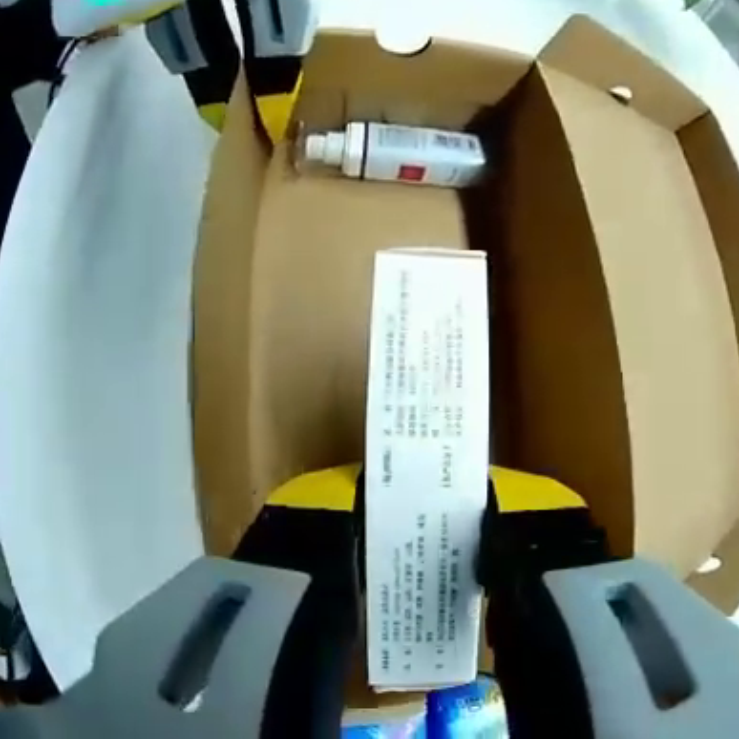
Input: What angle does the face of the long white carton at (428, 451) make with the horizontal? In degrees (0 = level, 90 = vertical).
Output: 12 deg
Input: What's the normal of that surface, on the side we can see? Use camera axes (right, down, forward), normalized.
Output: (-0.09, -0.11, -0.99)
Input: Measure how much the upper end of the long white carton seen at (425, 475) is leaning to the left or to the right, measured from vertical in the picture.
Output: 2 deg right
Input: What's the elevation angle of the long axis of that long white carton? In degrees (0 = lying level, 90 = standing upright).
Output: 1 deg
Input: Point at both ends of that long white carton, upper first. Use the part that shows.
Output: (428, 250) and (417, 692)
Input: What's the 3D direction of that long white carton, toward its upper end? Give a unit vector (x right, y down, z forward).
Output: (0.04, -0.99, 0.11)
